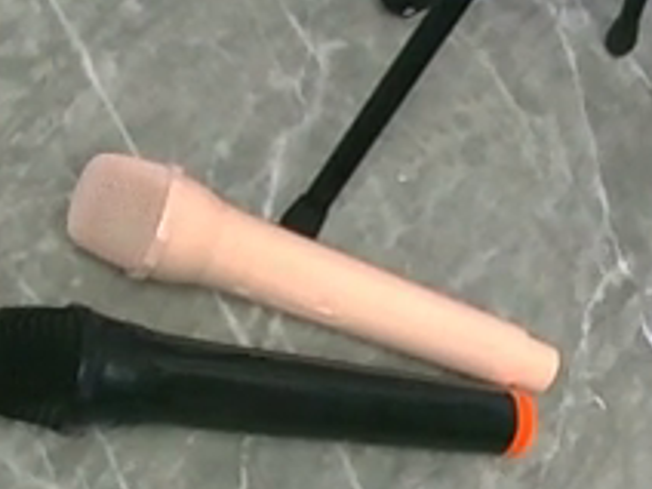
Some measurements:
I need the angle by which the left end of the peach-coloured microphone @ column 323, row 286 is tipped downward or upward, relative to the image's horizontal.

20 degrees upward

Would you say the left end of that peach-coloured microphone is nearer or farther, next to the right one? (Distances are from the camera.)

Nearer

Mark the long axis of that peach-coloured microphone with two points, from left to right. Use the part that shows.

column 74, row 194 and column 557, row 372

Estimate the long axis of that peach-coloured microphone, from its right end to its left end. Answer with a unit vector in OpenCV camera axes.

(-0.87, -0.33, -0.37)

